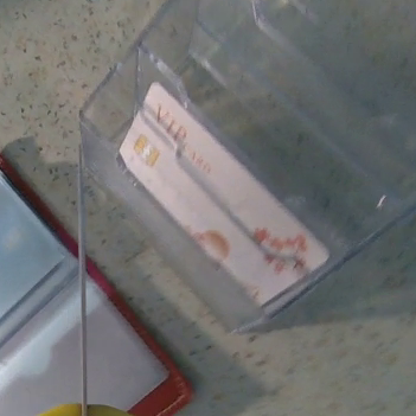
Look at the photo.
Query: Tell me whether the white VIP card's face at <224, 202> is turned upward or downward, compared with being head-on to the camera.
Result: Down
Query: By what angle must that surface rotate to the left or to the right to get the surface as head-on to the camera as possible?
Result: Turn it right by 36°
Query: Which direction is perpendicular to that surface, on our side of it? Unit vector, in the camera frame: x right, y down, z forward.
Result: x=-0.57, y=0.40, z=-0.72
